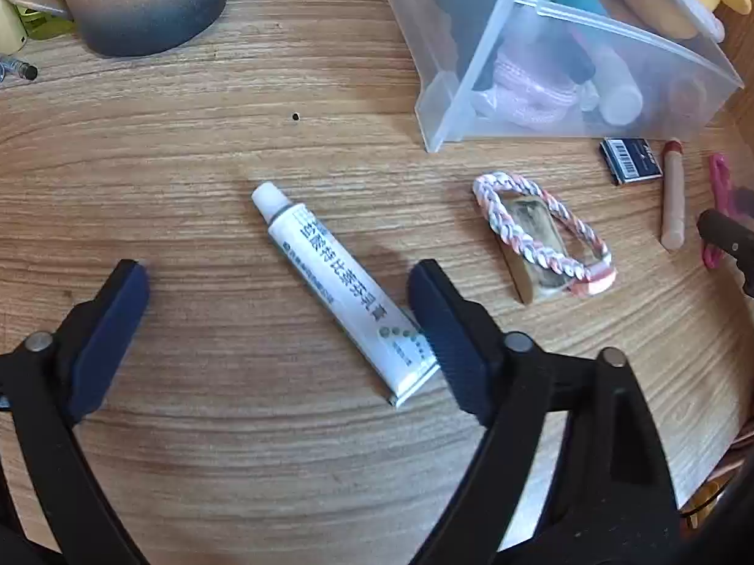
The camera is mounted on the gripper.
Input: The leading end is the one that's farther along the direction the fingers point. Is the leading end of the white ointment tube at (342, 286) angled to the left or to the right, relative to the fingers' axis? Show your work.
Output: Ends: upper (258, 186); lower (427, 382)
Axis, lower to upper (right, down, forward): [-0.66, -0.75, -0.03]
Fingers: [-0.25, -0.54, 0.80]
Result: Left
